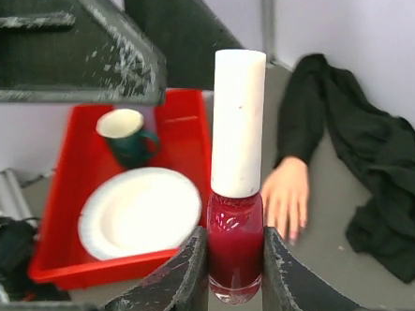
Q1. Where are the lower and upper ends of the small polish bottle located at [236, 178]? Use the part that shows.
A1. [232, 304] and [241, 49]

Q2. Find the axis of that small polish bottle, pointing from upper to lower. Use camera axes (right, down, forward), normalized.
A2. [-0.01, 0.98, 0.20]

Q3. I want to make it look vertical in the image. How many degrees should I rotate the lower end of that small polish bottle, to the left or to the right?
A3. turn it right by 2 degrees

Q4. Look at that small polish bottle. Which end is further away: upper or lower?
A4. lower

